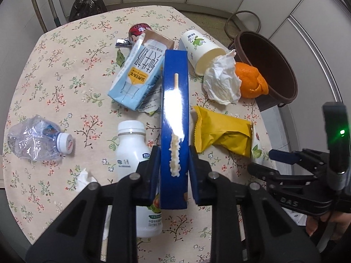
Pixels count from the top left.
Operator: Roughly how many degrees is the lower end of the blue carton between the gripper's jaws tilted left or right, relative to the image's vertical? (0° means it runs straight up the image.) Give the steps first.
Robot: Ends: lower (173, 209); upper (176, 50)
Result: left by 1 deg
